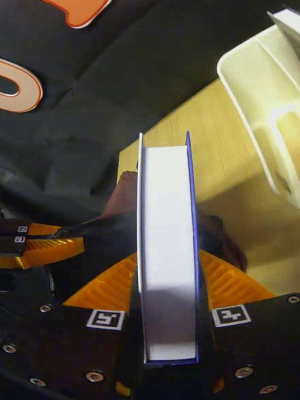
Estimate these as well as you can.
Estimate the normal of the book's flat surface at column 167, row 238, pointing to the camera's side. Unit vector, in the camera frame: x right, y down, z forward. [-0.06, -0.24, -0.97]
